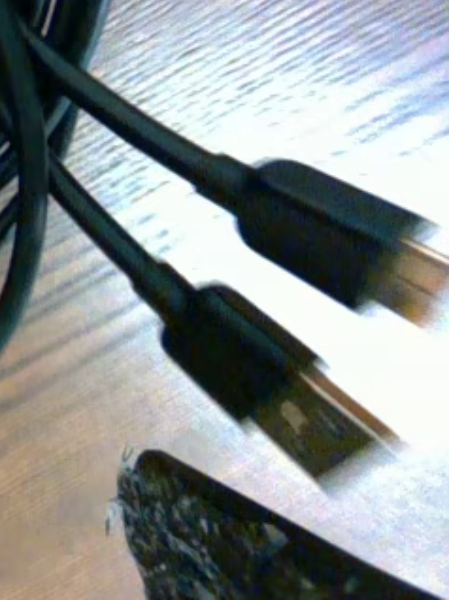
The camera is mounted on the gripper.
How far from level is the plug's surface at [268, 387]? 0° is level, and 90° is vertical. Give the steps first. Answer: Normal (right, down, forward): (-0.44, 0.24, -0.86)
Up: (0.60, 0.36, -0.71)
Result: 64 degrees
